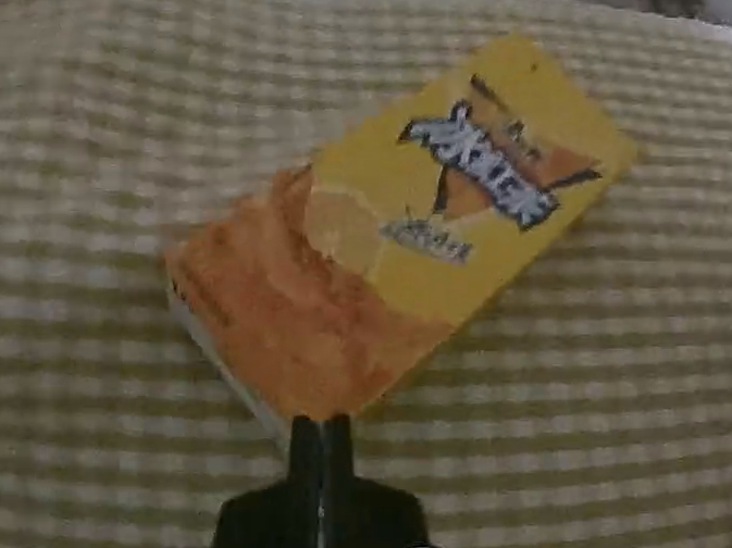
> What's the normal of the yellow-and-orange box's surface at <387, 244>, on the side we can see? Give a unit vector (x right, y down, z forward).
[0.12, -0.39, -0.91]
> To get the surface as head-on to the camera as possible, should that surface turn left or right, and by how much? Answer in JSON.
{"turn": "left", "degrees": 9}
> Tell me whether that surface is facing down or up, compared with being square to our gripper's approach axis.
up
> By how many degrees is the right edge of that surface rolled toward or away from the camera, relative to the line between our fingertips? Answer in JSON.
{"direction": "away", "degrees": 2}
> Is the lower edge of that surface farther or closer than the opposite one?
closer
